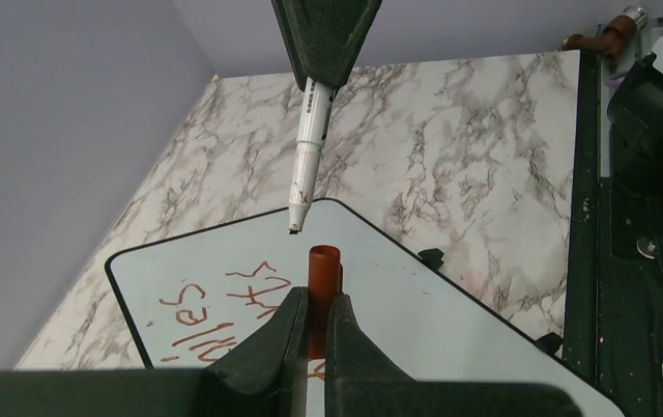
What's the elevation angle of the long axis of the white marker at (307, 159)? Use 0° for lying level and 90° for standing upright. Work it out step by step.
Ends: upper (320, 80); lower (295, 233)
Axis, lower to upper (right, down, forward): x=0.17, y=-0.99, z=0.01
Up: x=-0.30, y=-0.61, z=-0.73
Result: 33°
